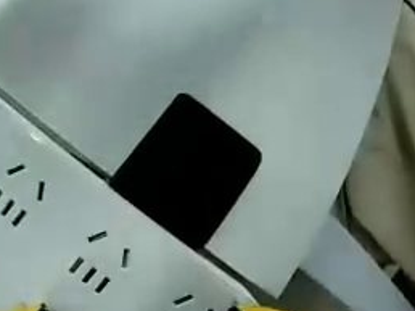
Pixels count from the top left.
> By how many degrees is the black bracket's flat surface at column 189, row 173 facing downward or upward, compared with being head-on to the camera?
upward by 9 degrees
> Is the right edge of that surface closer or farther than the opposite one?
farther
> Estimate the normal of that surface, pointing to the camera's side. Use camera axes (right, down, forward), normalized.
x=0.27, y=-0.20, z=-0.94
